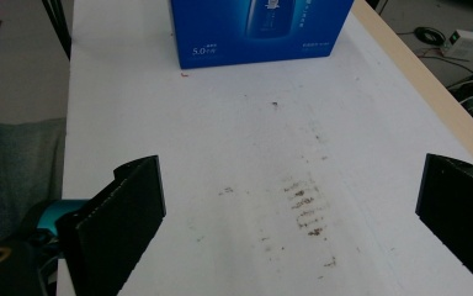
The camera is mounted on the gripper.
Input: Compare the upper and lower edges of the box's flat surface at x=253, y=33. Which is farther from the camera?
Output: The lower edge.
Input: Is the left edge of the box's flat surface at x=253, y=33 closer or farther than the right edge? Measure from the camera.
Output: Closer.
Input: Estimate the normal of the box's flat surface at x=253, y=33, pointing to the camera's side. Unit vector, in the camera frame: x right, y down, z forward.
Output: (0.24, 0.82, -0.52)
